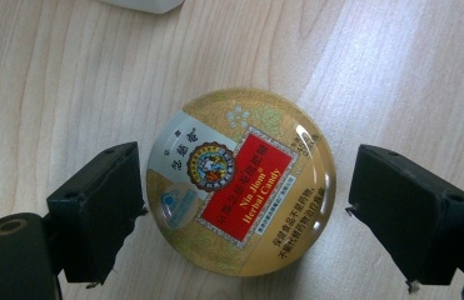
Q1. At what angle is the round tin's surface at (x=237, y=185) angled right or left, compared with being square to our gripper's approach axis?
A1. 5° left

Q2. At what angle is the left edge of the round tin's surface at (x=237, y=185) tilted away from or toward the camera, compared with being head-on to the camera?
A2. 2° away

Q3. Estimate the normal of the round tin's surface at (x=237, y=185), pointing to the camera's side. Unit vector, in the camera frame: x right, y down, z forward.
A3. (-0.05, 0.04, -1.00)

